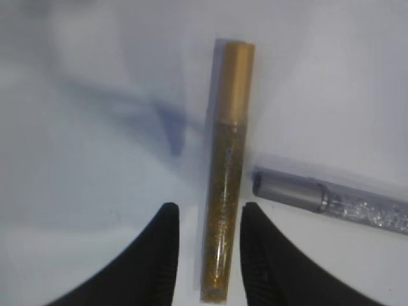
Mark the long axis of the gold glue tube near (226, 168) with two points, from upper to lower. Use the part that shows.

(239, 42) and (213, 303)

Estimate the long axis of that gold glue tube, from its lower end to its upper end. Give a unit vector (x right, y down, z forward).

x=0.07, y=-0.93, z=-0.35

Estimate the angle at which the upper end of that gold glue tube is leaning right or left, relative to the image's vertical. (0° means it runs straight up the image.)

6° right

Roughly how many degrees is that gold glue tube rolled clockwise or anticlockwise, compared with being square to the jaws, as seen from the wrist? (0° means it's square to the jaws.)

4° clockwise

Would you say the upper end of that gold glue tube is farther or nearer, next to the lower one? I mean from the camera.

nearer

